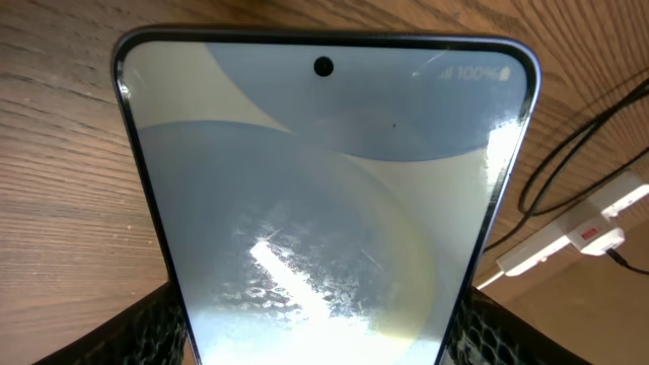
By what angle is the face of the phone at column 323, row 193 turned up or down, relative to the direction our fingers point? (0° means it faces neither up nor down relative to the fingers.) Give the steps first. Normal (right, down, forward): (-0.02, 0.47, -0.88)
Fingers: (0.01, -0.44, 0.90)
Result: 2 degrees down.
